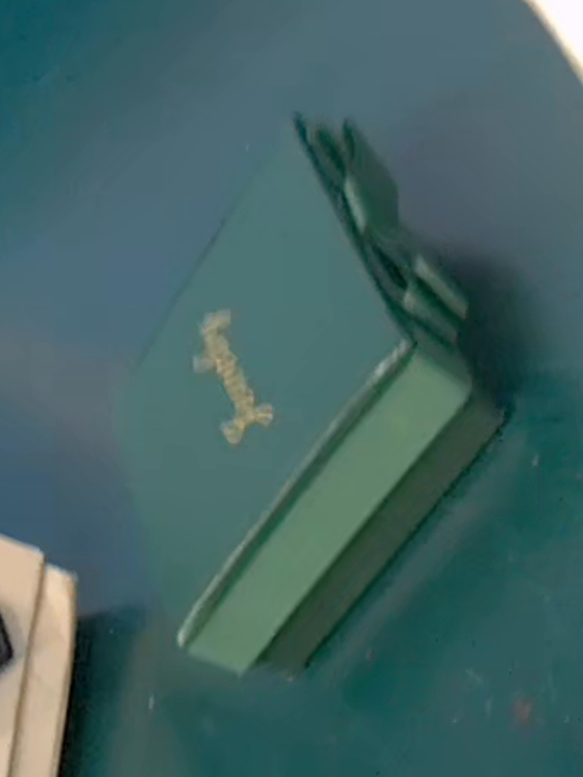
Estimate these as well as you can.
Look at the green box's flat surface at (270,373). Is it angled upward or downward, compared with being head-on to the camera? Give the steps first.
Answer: Normal (right, down, forward): [-0.74, -0.43, -0.52]
Result: Up
